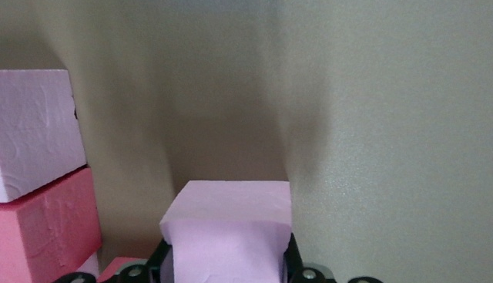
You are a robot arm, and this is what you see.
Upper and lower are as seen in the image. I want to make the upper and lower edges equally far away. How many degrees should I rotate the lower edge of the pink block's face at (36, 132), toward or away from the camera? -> turn it 3 degrees away from the camera
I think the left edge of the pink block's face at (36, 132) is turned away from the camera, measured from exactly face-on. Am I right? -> no
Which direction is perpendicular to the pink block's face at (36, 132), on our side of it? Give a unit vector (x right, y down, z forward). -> (0.99, -0.02, -0.12)
